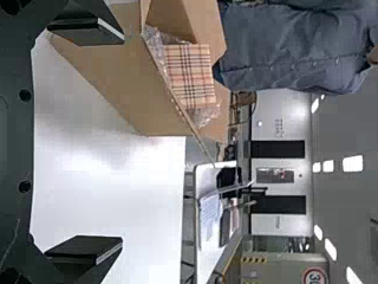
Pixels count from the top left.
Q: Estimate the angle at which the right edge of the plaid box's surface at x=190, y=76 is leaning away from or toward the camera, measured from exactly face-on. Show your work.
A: Normal (right, down, forward): x=0.10, y=0.07, z=-0.99
Result: away from the camera by 6°
